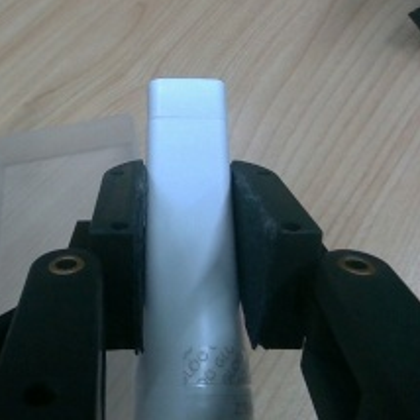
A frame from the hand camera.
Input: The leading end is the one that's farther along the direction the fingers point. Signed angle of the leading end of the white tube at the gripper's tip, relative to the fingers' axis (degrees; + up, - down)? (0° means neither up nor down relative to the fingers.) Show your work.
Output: Ends: upper (184,77); lower (195,419)
Axis, lower to upper (right, down, forward): x=-0.05, y=-0.93, z=0.36
Fingers: x=-0.13, y=-0.37, z=0.92
Result: 47
